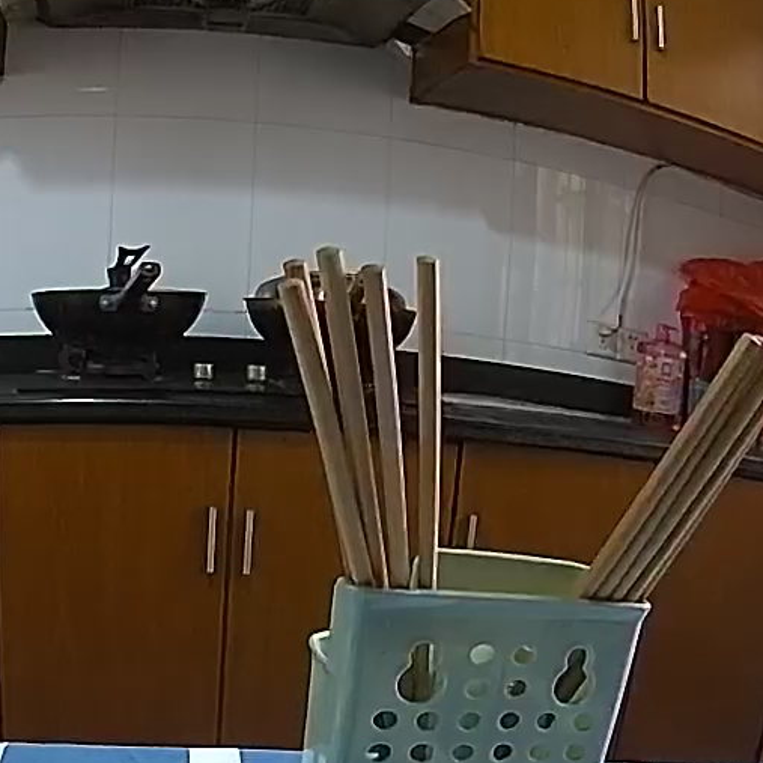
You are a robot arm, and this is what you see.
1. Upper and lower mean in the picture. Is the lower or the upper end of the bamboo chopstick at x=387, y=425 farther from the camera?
Lower
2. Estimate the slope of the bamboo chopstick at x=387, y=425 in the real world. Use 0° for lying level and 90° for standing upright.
60°
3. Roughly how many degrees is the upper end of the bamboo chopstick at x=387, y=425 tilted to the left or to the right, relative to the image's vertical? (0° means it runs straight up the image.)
5° left
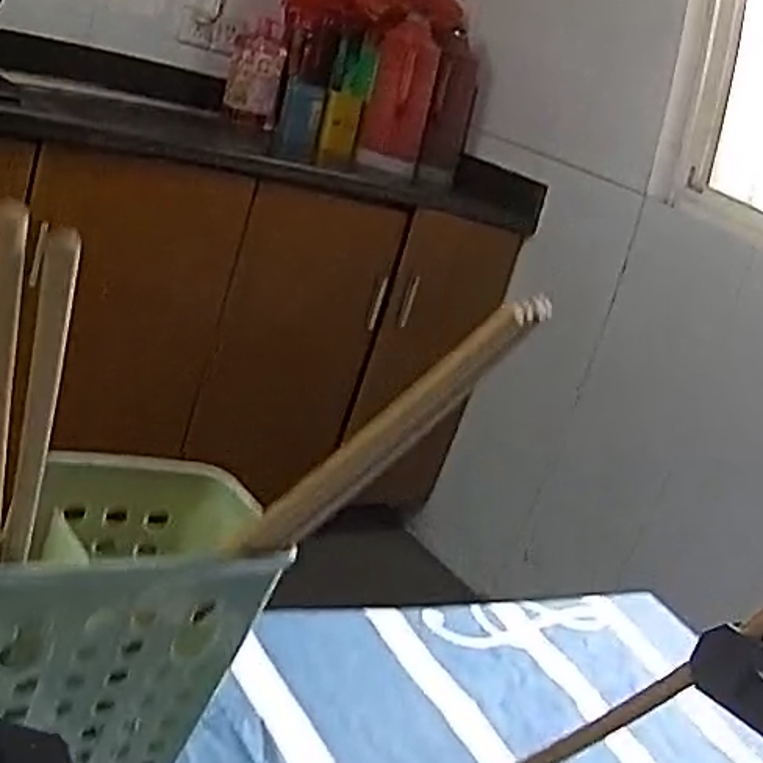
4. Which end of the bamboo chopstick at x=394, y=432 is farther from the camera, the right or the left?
Left
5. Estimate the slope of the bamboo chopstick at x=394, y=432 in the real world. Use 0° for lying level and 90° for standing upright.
64°
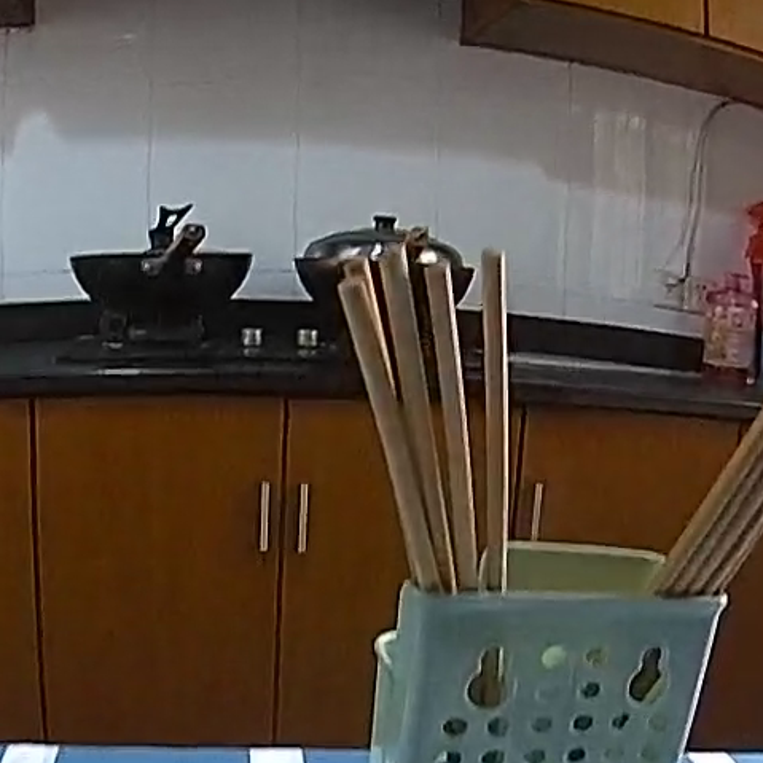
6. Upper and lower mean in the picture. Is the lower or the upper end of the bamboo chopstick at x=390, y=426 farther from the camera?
Lower
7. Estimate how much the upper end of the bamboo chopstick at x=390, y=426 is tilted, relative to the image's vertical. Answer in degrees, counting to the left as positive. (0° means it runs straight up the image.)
14
